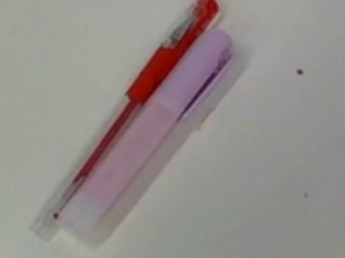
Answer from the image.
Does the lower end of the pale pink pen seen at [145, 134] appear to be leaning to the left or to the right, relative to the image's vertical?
left
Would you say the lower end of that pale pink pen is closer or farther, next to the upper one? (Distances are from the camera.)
closer
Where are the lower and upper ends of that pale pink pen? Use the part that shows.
[69, 227] and [227, 34]
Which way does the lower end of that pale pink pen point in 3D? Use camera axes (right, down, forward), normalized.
(-0.60, 0.78, -0.17)
